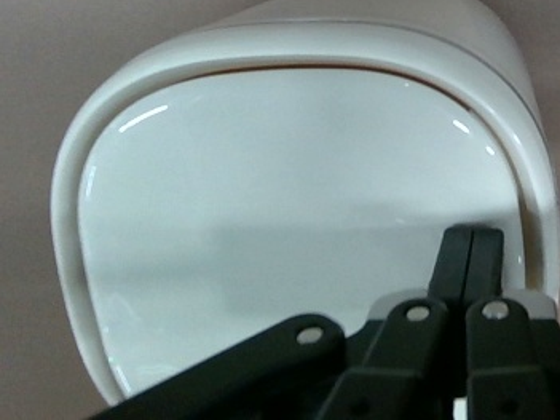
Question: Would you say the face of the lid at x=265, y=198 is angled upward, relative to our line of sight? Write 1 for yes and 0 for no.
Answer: 0

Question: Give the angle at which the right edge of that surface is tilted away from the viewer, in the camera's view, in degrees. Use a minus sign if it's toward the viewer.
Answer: -19

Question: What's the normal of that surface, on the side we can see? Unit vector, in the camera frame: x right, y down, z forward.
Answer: (-0.27, 0.50, -0.82)

